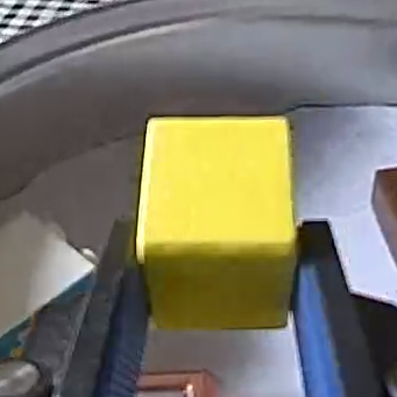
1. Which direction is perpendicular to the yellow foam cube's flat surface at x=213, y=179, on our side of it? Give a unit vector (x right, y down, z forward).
[-0.05, -0.57, -0.82]
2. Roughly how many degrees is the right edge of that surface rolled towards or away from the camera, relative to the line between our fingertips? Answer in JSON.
{"direction": "towards", "degrees": 2}
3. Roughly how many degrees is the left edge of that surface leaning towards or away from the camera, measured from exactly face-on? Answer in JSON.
{"direction": "away", "degrees": 2}
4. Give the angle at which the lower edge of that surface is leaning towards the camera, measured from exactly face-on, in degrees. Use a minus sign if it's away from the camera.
36
